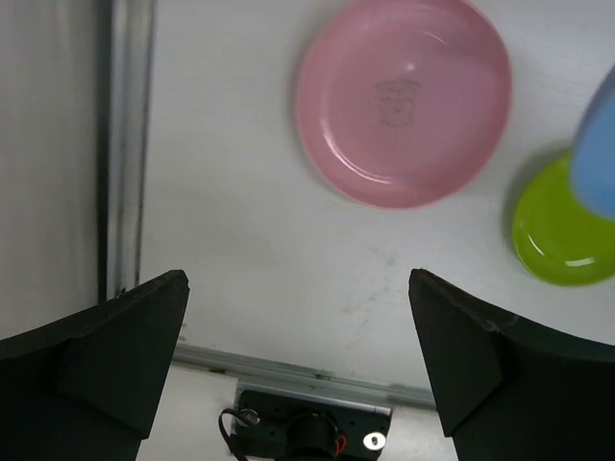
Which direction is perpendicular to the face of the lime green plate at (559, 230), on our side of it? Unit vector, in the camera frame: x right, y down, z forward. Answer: (-0.03, 0.32, -0.95)
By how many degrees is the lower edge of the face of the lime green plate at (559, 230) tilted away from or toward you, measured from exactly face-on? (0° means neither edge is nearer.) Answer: 22 degrees away
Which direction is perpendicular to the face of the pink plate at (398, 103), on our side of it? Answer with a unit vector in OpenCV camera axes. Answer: (-0.07, 0.31, -0.95)
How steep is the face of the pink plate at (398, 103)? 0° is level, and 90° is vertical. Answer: 1 degree
